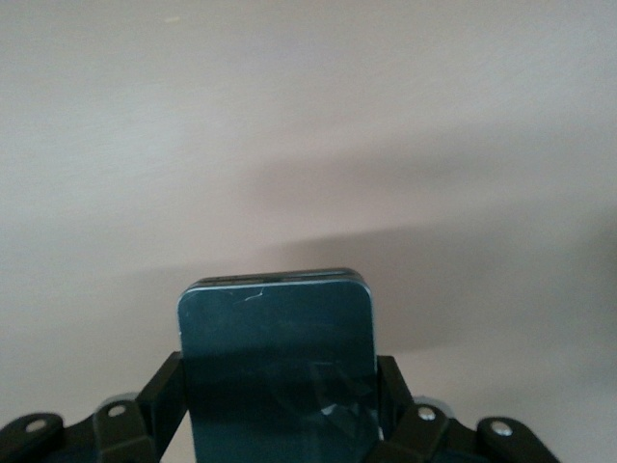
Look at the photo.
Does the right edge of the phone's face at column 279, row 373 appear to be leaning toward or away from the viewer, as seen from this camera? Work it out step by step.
Normal (right, down, forward): (-0.08, 0.09, -0.99)
Result: Toward
